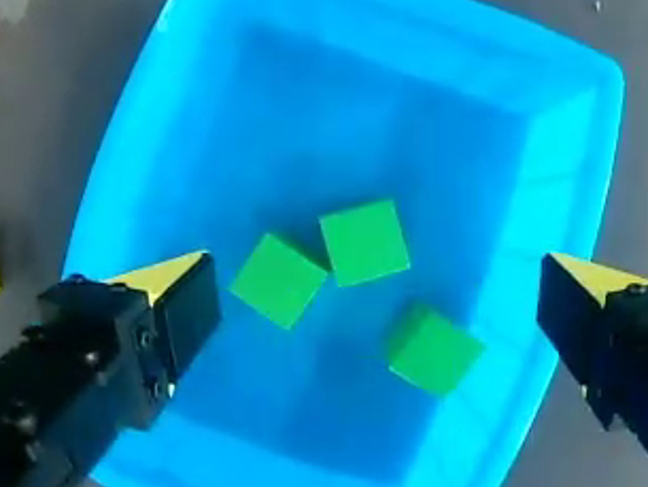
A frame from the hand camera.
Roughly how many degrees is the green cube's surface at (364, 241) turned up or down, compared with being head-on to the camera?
down by 4°
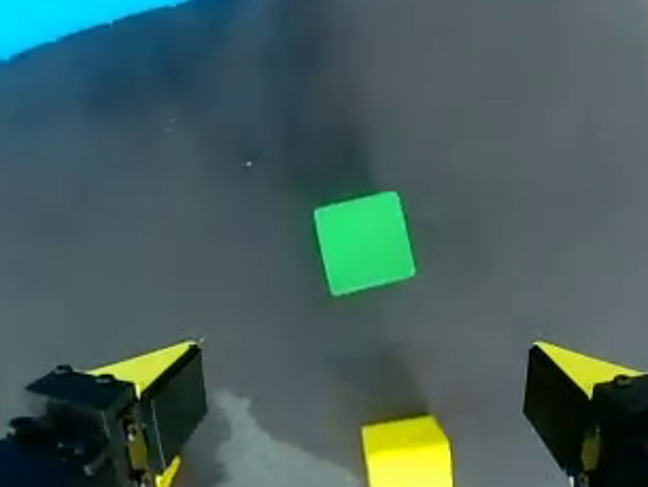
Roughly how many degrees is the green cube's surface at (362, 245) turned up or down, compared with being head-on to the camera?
down by 2°
